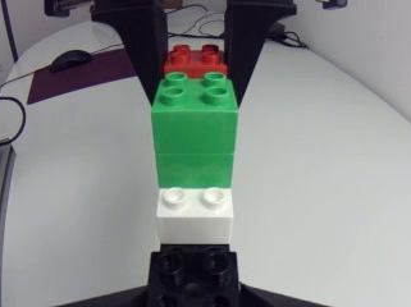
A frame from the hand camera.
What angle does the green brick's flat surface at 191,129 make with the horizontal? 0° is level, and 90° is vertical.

84°.

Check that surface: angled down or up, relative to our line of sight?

Down.

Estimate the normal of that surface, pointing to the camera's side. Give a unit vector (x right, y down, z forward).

x=0.01, y=0.54, z=-0.84

